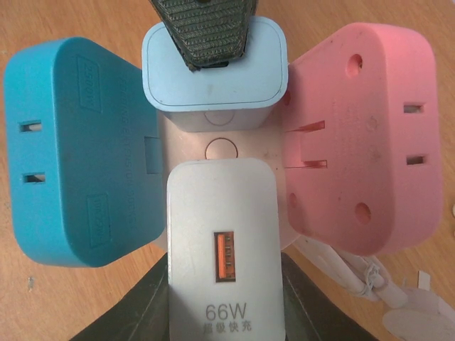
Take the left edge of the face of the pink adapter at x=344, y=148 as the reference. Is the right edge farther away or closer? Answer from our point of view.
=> Closer
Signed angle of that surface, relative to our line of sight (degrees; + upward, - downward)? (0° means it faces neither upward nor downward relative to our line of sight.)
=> -4
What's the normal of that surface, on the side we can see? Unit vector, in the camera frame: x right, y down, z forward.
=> (-0.97, 0.08, -0.25)
